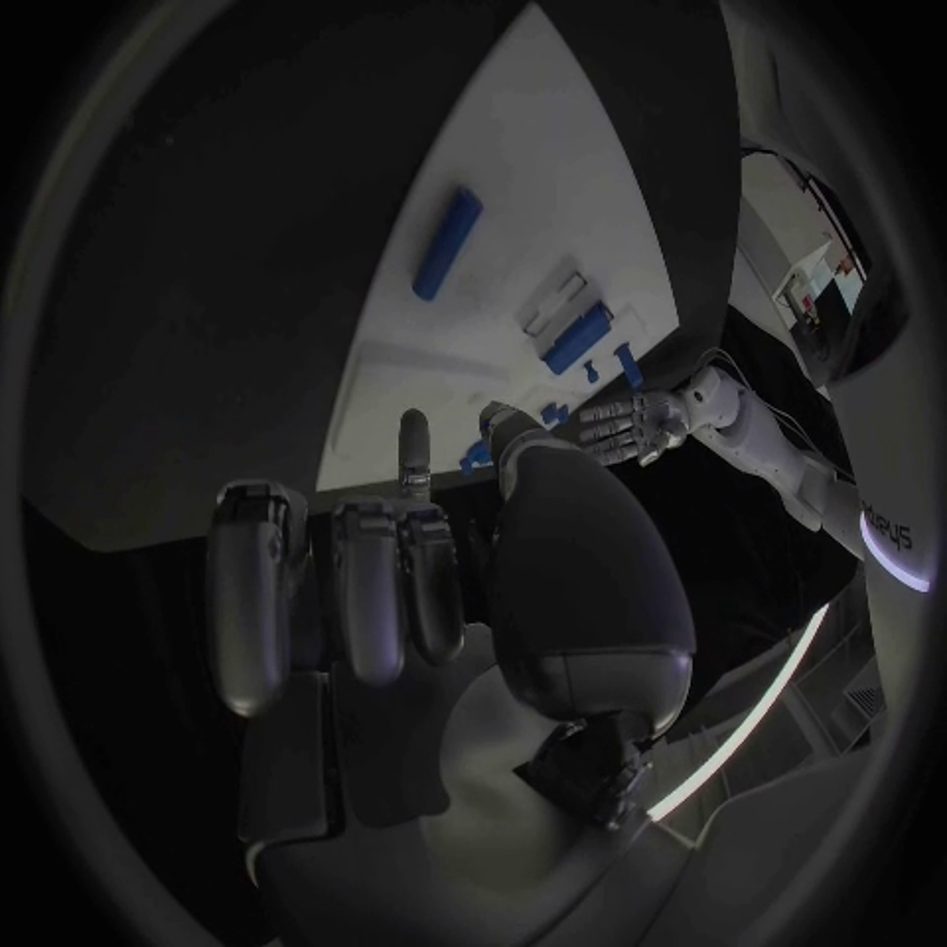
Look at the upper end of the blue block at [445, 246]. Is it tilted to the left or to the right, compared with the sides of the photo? Right
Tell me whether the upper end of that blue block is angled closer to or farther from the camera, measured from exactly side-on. Closer
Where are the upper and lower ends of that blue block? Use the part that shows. [473, 195] and [419, 297]
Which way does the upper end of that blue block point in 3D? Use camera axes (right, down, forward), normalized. [0.56, -0.40, -0.73]
